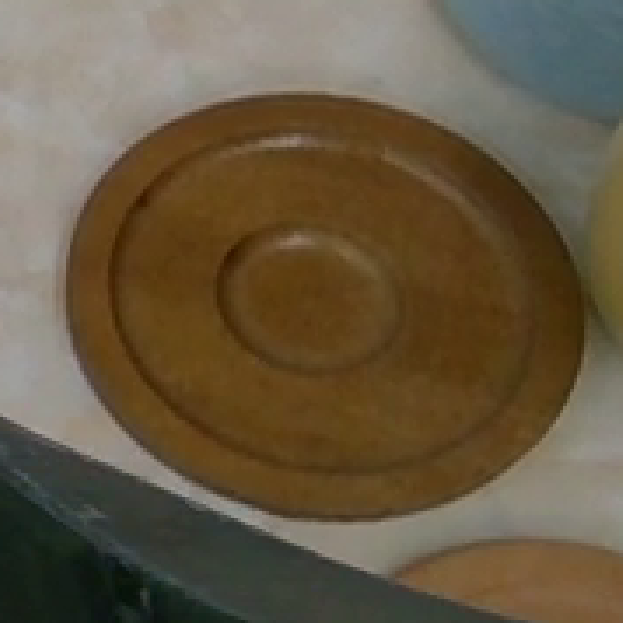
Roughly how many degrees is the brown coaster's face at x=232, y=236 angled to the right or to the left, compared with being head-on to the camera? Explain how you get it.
Normal (right, down, forward): (0.15, -0.30, -0.94)
Result: 7 degrees right
